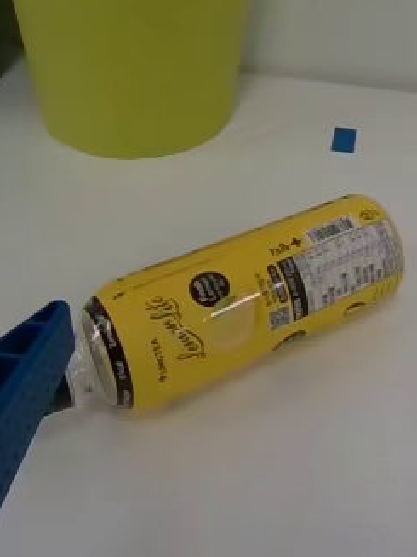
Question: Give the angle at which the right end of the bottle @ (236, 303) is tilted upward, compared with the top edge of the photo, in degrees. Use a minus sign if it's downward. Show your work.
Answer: Ends: right (396, 230); left (60, 382)
Result: 24

